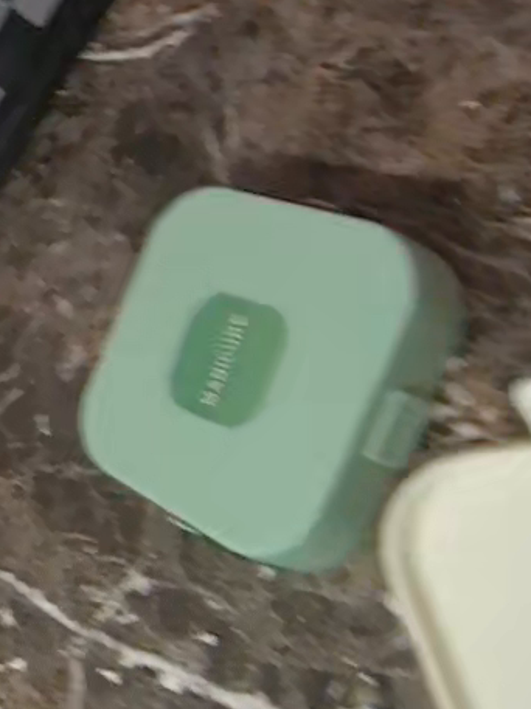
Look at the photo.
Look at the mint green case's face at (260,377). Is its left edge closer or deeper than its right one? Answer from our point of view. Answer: deeper
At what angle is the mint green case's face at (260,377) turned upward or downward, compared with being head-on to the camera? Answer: up by 17°
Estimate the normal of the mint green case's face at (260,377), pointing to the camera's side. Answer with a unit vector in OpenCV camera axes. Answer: [-0.57, -0.25, -0.79]
